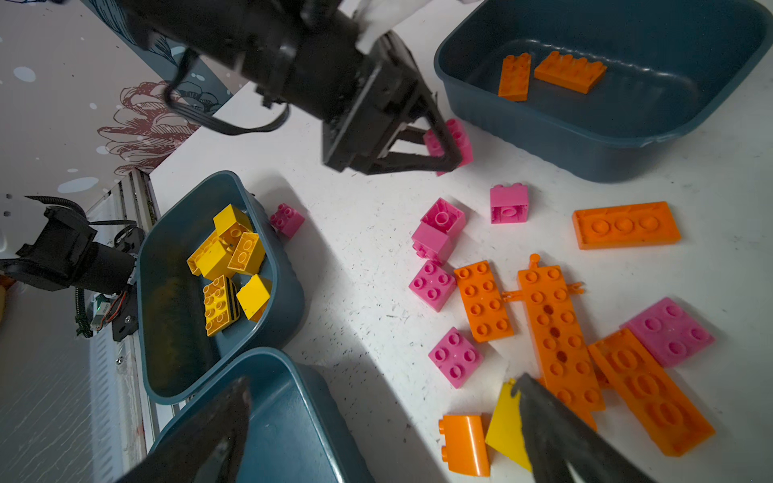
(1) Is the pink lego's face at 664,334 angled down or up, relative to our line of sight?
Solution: up
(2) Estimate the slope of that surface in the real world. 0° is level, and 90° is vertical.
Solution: 2 degrees
